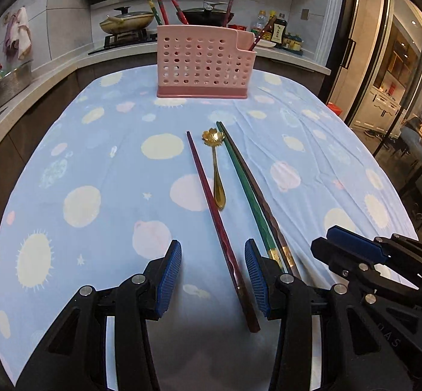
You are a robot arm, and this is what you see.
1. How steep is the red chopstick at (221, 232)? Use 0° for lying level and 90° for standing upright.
1 degree
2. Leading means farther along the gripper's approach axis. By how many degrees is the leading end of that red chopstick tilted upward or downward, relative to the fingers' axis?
39 degrees up
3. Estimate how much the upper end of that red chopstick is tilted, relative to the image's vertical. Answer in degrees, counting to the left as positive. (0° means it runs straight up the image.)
19
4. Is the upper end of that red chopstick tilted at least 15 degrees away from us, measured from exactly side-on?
yes
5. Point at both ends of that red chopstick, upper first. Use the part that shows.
(187, 131) and (256, 332)
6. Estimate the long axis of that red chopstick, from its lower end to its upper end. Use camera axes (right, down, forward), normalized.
[-0.27, -0.79, 0.56]
